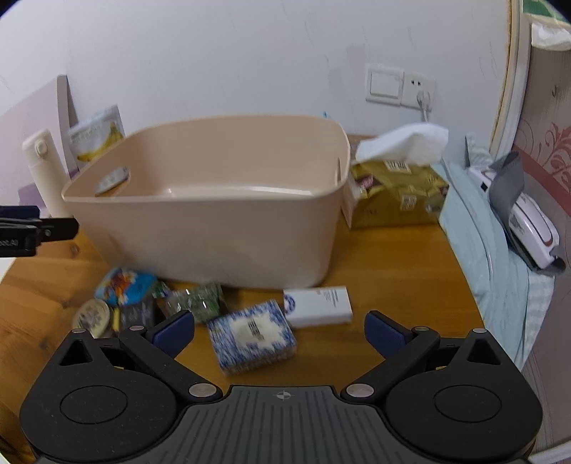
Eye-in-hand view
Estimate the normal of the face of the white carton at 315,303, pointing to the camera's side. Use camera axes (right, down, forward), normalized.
[-0.03, -0.74, -0.68]

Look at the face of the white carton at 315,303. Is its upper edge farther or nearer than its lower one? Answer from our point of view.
Farther

